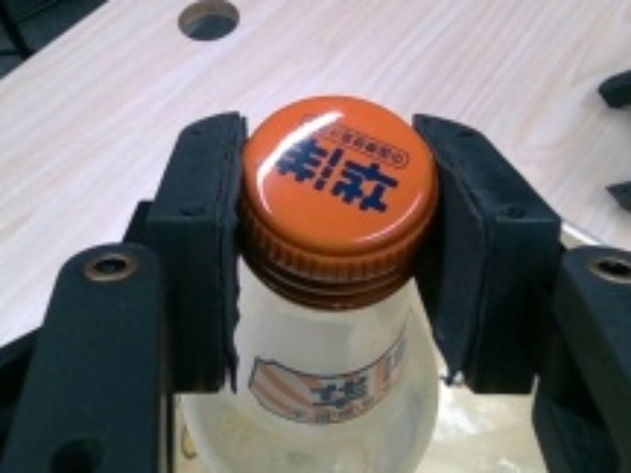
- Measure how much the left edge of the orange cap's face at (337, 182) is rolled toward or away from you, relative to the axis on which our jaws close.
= 1° away.
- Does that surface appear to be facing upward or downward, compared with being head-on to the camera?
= Up.
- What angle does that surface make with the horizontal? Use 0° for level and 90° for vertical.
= 7°.
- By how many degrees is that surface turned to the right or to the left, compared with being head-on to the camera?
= 5° right.
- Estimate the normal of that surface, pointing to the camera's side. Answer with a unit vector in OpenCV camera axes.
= x=0.04, y=-0.55, z=-0.83
